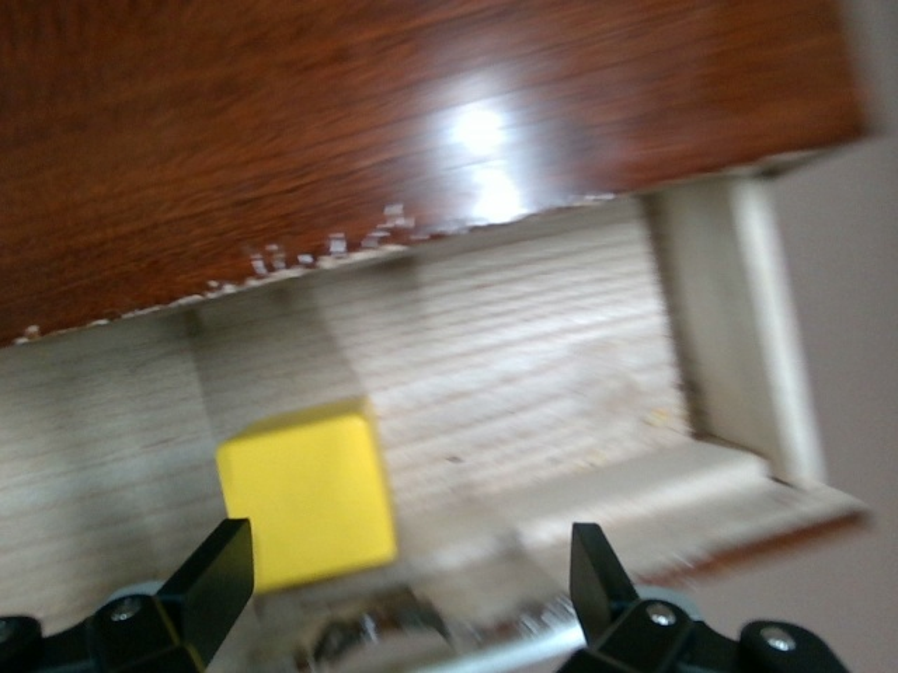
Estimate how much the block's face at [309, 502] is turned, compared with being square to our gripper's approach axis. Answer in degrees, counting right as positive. 5
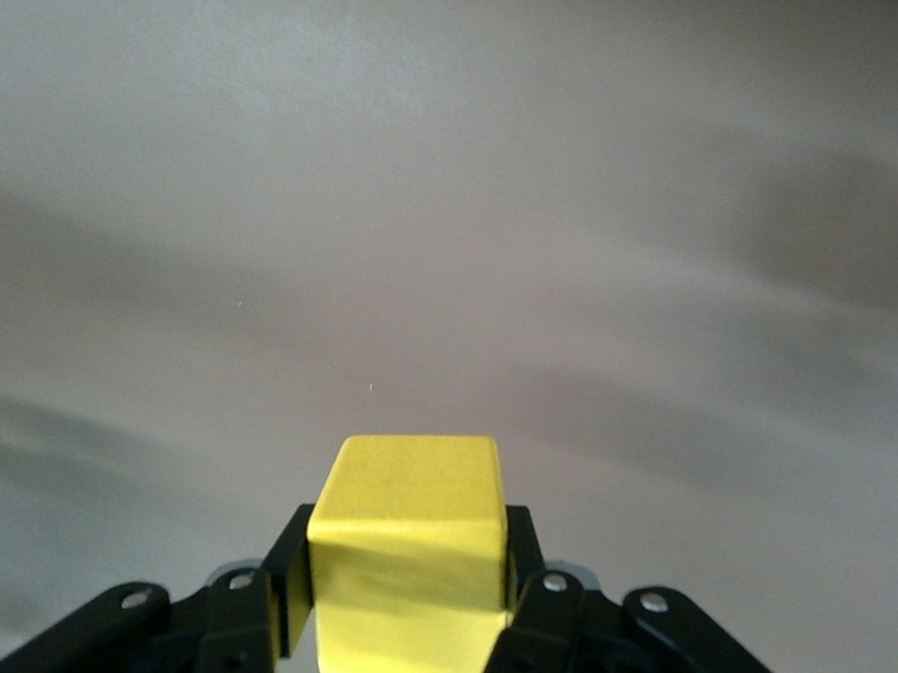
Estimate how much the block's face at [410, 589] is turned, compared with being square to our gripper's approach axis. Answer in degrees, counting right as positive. -2
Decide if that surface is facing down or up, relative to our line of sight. down
